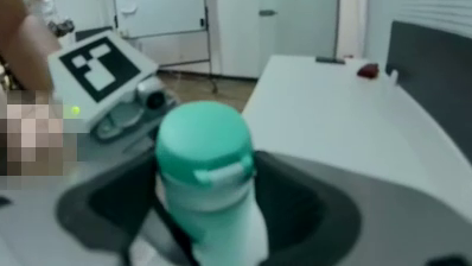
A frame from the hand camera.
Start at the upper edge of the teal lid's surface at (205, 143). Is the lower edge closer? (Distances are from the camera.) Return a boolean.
True
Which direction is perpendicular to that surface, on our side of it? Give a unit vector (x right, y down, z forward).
(0.22, -0.49, -0.84)
